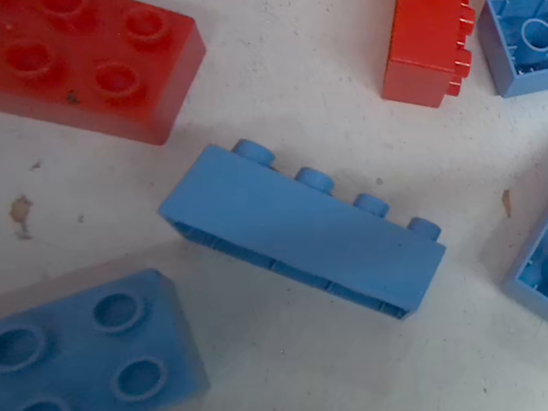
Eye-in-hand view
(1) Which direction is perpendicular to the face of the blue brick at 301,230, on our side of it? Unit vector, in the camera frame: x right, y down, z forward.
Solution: [-0.08, -0.21, -0.98]
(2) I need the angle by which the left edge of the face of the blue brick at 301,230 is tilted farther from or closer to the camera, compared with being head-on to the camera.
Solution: 3° farther
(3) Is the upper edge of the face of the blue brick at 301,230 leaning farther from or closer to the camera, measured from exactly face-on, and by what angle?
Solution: 10° farther
